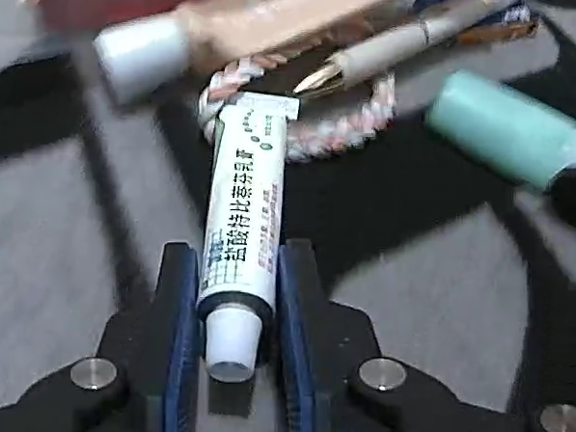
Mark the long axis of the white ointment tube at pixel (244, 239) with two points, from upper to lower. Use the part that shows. (259, 93) and (229, 384)
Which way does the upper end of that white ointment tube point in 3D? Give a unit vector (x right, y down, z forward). x=0.03, y=-0.76, z=0.65
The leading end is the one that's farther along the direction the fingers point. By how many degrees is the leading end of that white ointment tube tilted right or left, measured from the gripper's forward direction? right by 5°
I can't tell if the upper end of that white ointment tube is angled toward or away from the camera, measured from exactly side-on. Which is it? away
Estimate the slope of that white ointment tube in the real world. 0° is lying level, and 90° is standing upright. 6°
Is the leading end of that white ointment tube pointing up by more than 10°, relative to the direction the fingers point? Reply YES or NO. YES
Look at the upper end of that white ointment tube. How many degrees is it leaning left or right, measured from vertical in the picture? right by 6°
